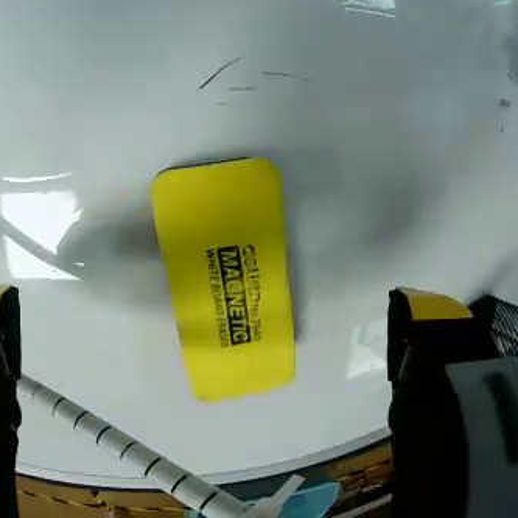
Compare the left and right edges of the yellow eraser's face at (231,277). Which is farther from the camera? Right
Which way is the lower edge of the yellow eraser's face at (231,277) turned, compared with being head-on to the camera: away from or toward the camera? Away
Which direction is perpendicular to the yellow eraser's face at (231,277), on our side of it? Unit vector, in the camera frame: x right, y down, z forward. x=0.22, y=0.30, z=-0.93
